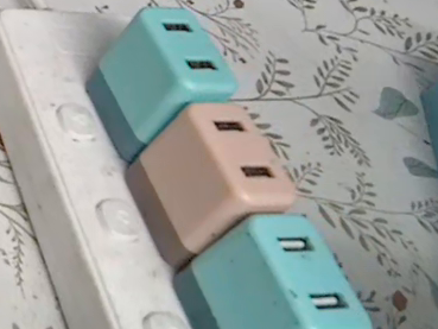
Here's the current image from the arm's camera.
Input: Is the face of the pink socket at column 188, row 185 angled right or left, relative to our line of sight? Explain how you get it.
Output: Normal (right, down, forward): x=-0.68, y=0.02, z=-0.73
Result: left
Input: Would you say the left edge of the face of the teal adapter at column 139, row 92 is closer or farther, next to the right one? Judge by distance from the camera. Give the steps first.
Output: Normal (right, down, forward): x=-0.70, y=0.02, z=-0.72
Result: farther
